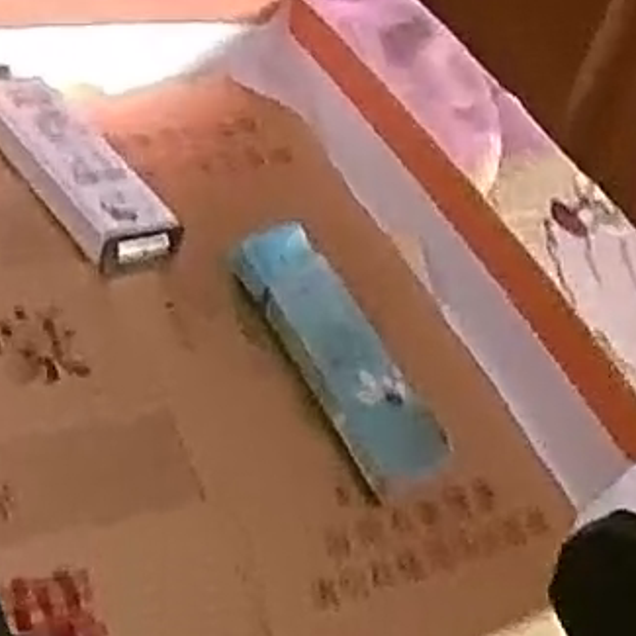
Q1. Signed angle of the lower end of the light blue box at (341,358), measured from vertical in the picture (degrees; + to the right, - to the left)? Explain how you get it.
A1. Ends: lower (426,485); upper (251,233)
Result: 35

